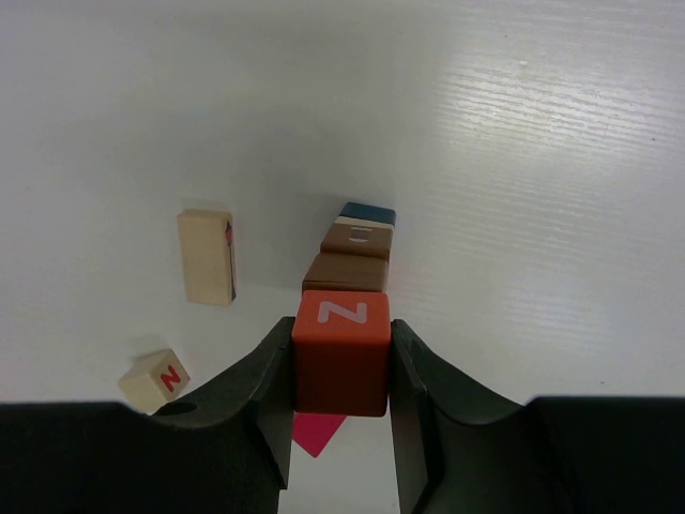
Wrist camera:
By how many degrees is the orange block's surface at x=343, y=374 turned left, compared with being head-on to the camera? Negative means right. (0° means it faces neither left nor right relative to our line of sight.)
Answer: 6
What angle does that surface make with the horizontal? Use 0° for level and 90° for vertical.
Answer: 4°.
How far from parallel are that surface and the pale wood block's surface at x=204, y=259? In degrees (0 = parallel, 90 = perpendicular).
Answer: 2°.
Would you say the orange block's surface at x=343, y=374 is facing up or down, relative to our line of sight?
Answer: Down.
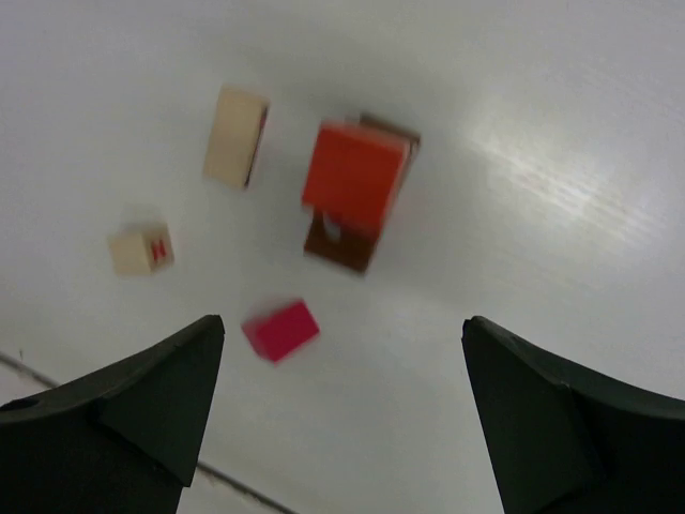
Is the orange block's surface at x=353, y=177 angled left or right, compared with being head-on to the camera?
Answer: Left.
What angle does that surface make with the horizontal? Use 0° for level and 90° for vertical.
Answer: 2°.
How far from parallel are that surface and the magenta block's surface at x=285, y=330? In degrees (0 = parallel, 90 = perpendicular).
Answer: 46°.
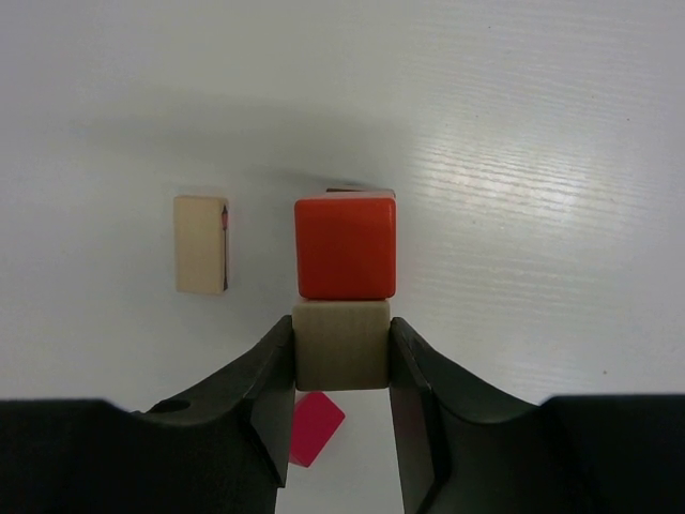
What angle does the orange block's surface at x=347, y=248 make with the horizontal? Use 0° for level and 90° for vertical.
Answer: 2°.
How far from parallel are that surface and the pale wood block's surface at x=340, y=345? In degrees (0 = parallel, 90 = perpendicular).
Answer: 2°.
